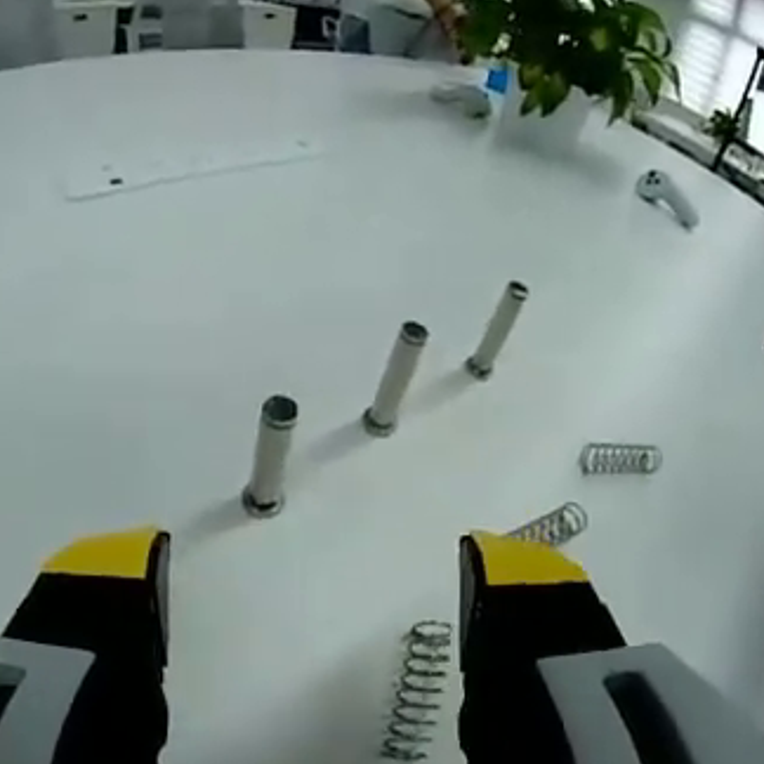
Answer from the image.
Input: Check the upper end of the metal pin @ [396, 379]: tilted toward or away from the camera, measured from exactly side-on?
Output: toward
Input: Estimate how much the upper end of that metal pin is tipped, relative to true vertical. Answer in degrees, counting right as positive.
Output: 0
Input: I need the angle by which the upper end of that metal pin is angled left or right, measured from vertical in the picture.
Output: right by 20°
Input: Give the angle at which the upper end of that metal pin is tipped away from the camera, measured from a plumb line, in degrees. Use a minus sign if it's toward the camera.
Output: 0
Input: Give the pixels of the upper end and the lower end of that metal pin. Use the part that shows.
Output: [416, 322] and [374, 436]
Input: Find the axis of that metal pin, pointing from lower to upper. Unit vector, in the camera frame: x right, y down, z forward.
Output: (0.24, -0.69, -0.68)
